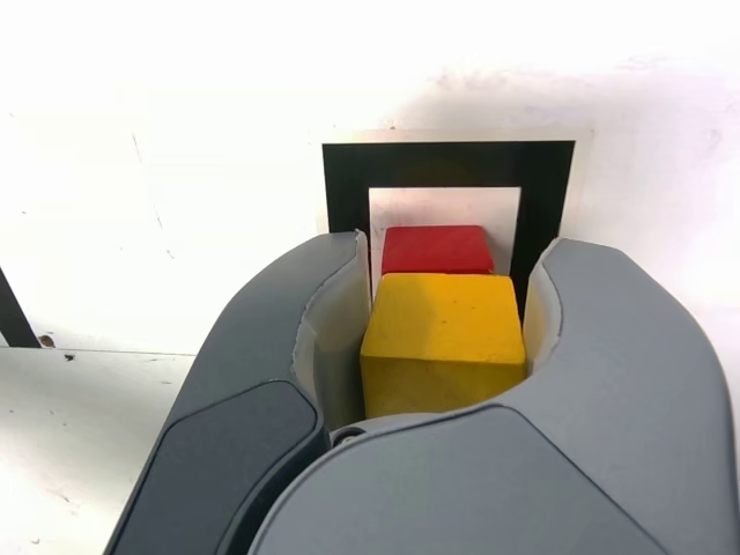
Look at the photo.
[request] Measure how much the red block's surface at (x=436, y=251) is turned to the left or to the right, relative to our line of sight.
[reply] Left by 2°.
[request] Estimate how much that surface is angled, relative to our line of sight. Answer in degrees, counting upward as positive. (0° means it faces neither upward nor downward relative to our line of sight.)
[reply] 64
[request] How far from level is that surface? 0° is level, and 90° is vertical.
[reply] 90°.
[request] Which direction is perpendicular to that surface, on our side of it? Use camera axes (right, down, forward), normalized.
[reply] x=-0.08, y=-0.87, z=-0.48
